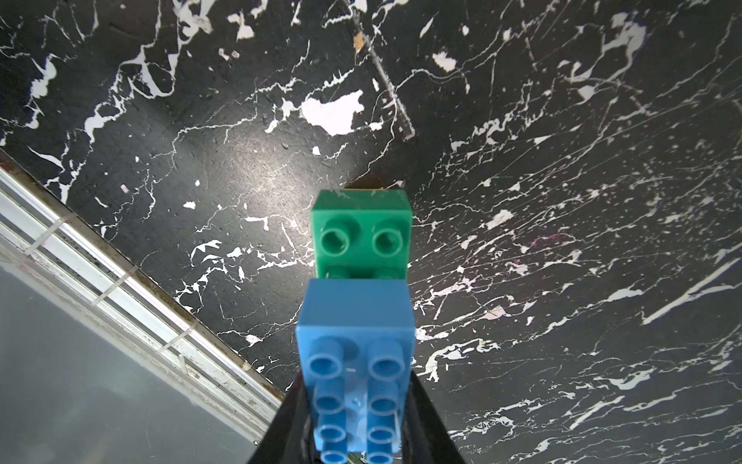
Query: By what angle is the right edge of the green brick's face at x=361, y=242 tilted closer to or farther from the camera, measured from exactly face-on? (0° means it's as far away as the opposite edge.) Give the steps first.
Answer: Normal (right, down, forward): x=0.05, y=0.38, z=-0.92
Result: Farther from the camera by 1 deg
